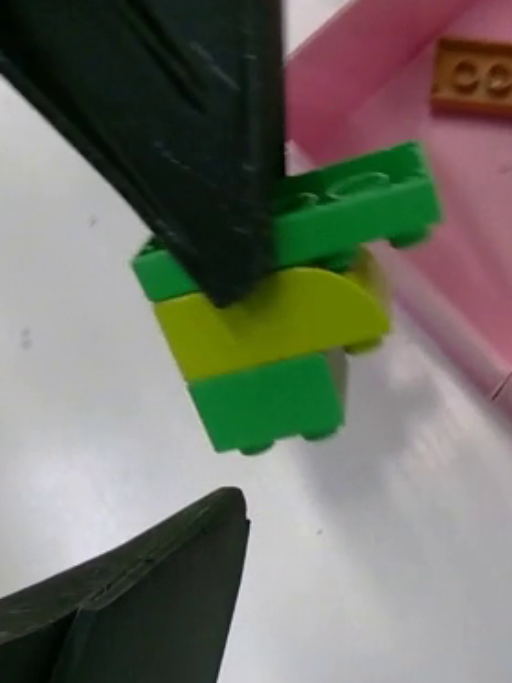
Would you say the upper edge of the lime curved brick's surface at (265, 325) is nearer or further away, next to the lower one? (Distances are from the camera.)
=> Nearer
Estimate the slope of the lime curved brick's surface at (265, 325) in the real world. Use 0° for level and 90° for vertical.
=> 37 deg
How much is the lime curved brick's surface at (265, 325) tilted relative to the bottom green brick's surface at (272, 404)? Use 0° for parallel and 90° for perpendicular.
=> 1 deg
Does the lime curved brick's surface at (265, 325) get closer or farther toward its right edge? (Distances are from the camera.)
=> Closer
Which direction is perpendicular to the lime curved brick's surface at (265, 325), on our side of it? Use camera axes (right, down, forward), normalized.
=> (-0.18, 0.42, -0.89)
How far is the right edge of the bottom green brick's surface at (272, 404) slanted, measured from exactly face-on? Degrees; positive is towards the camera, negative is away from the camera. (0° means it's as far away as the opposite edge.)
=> 10
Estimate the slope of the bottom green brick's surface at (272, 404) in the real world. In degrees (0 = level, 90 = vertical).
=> 36 deg
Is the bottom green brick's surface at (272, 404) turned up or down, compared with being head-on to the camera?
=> Down
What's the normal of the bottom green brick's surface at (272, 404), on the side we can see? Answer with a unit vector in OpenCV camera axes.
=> (-0.17, 0.41, -0.90)
